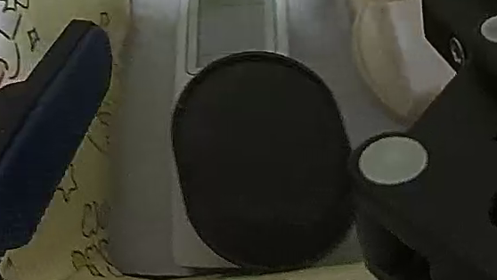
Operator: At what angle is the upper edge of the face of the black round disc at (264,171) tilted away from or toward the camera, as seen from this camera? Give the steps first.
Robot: Normal (right, down, forward): (-0.09, -0.23, -0.97)
Result: away by 10 degrees
